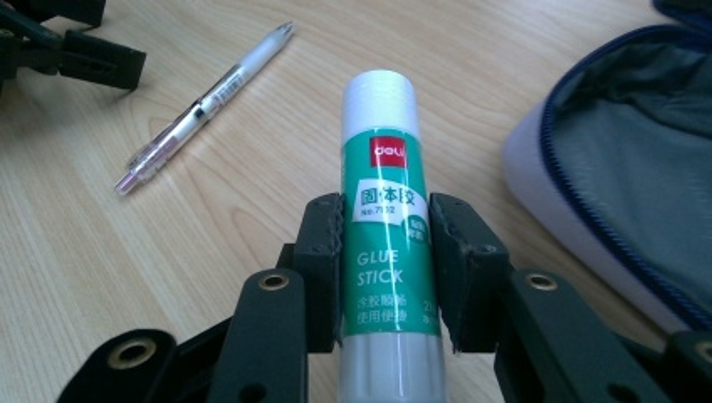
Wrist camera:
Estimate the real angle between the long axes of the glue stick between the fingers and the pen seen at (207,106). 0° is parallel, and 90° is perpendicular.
29 deg.
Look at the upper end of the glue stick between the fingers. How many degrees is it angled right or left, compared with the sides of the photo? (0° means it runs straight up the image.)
Left by 3 deg.
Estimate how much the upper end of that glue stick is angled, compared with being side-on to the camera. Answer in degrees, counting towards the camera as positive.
-30
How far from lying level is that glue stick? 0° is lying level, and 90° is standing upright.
4 deg.
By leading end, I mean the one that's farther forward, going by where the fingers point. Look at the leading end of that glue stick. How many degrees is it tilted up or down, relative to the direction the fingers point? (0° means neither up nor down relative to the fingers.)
Up by 42 deg.
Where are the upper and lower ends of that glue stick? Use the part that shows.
(377,70) and (395,402)
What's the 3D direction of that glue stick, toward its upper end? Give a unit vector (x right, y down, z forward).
(-0.01, -0.87, 0.49)
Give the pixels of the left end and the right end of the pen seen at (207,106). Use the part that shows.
(116,192) and (293,24)
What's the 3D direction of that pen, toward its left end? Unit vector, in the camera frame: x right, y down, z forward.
(-0.48, 0.75, -0.45)
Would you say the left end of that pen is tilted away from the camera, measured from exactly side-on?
No.
